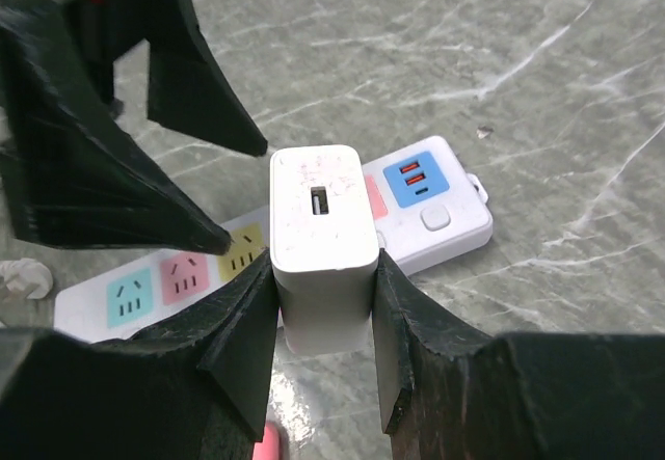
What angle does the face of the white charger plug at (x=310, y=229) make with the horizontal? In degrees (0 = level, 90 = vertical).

20°

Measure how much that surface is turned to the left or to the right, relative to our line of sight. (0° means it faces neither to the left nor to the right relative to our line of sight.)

left by 3°

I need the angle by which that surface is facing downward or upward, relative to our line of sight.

up by 39°

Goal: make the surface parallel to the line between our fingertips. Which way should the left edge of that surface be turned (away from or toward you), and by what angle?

turn it away from me by 1°

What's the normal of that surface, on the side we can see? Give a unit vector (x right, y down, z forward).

(0.00, -0.63, -0.78)

